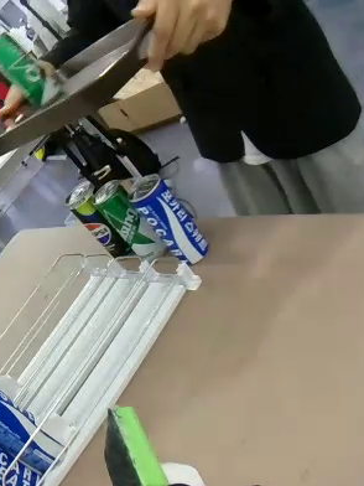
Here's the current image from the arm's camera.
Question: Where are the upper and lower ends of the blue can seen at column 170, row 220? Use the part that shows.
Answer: column 139, row 180 and column 200, row 260

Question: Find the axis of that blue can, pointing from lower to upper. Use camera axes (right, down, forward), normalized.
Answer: (-0.52, -0.67, -0.53)

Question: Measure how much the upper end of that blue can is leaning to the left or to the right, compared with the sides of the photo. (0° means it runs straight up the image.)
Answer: to the left by 38°

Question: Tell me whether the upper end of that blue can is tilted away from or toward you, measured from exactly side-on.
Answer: toward me

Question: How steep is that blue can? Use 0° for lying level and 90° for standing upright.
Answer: 89°

